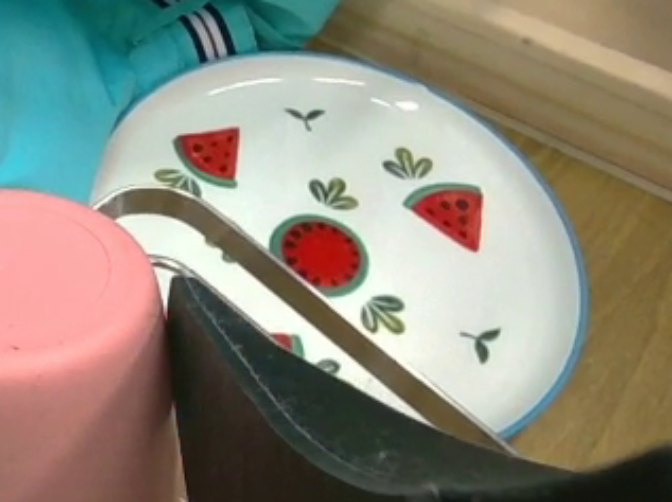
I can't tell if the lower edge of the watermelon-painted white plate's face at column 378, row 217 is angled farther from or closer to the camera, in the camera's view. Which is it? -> closer
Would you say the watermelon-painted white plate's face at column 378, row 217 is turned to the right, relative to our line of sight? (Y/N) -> Y
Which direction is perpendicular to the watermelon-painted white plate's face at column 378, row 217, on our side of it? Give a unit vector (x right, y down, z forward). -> (0.27, -0.53, -0.81)
